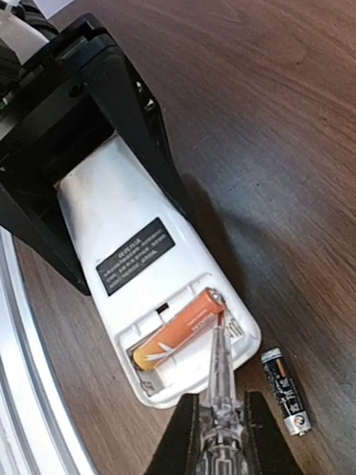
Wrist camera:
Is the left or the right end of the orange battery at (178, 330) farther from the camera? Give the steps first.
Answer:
Ends: right (220, 295); left (136, 365)
Axis, left to right (right, down, forward): (0.72, -0.66, -0.20)
Result: the left end
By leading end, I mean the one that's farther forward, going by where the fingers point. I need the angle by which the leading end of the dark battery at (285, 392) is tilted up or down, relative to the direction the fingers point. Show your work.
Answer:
Ends: upper (269, 350); lower (302, 434)
Axis, lower to upper (right, down, forward): (-0.25, -0.82, 0.52)
Fingers: (0.09, -0.46, 0.88)
Result: up by 31°
